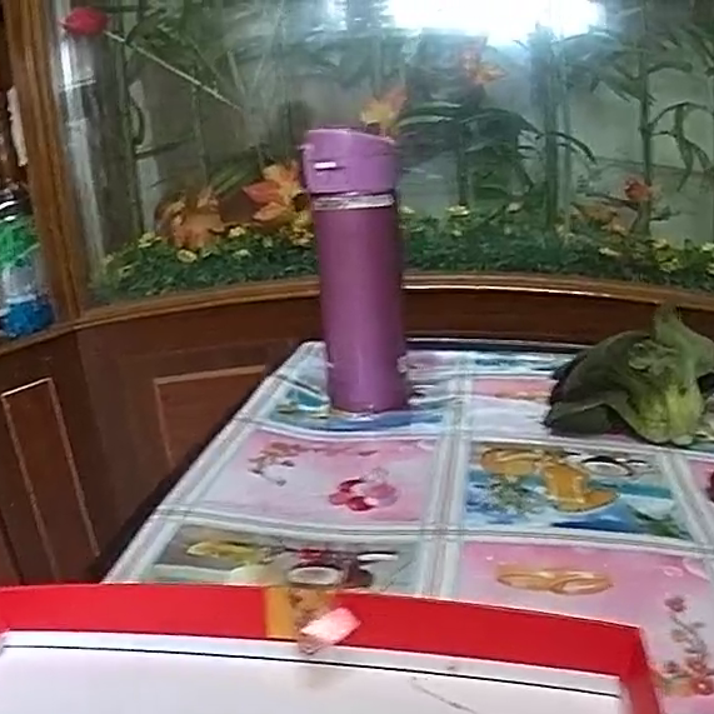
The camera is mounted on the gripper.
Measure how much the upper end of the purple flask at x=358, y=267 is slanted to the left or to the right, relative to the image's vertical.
5° left
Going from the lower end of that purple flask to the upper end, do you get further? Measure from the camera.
No
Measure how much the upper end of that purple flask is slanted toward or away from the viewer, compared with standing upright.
2° toward
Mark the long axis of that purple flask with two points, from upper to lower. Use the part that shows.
x=346, y=125 and x=369, y=413
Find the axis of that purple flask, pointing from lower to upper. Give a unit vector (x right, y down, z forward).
x=-0.07, y=-0.96, z=-0.25
